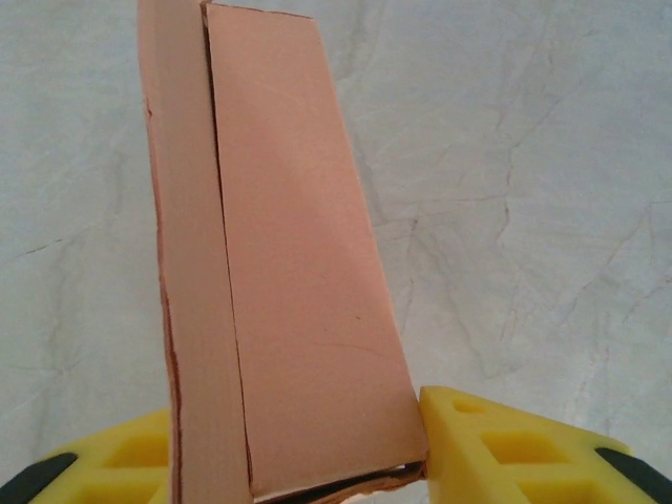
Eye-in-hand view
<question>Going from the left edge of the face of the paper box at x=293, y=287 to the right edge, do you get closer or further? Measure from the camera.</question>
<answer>Further</answer>
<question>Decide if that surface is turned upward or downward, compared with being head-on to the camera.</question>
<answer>Up</answer>
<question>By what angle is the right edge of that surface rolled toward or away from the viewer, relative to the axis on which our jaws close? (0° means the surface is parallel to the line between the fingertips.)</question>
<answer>15° away</answer>
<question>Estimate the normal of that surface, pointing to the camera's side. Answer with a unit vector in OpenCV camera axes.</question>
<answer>x=0.26, y=-0.48, z=-0.84</answer>
